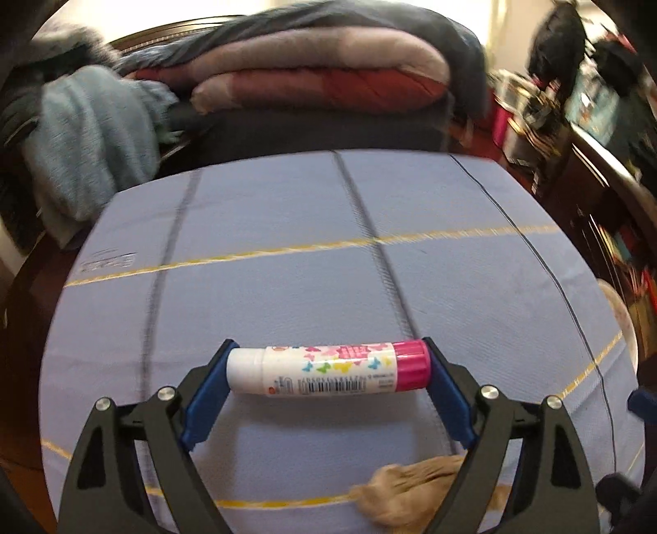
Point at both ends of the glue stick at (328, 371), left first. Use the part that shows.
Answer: (226, 369) and (430, 362)
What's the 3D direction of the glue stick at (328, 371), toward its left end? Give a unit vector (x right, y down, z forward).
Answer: [-1.00, 0.04, -0.02]
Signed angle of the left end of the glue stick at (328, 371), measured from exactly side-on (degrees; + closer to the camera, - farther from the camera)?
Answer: 0
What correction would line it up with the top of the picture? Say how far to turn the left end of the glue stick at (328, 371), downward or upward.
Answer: turn it 2 degrees upward
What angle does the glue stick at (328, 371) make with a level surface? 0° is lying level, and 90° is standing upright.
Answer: 2 degrees
